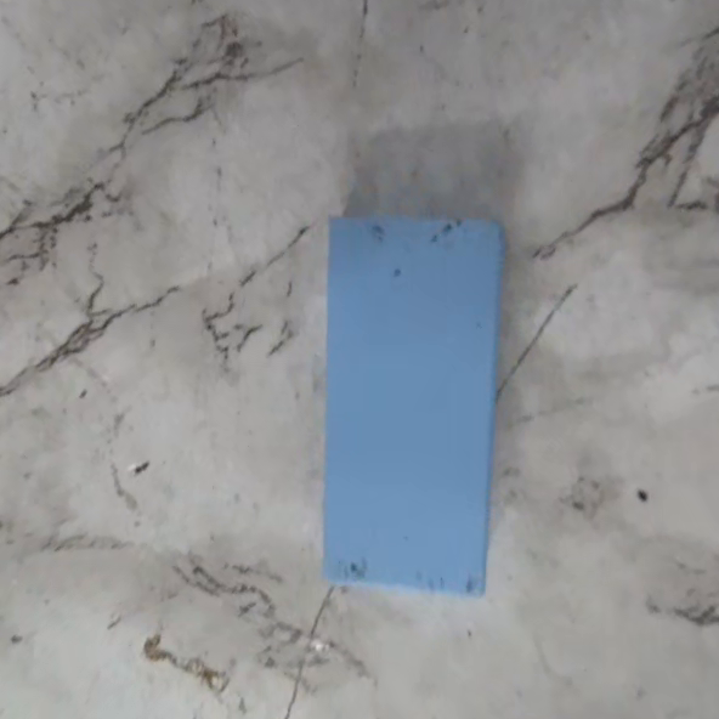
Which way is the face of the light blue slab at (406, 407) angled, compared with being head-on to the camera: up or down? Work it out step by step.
Normal (right, down, forward): x=-0.16, y=0.14, z=-0.98
Result: Down

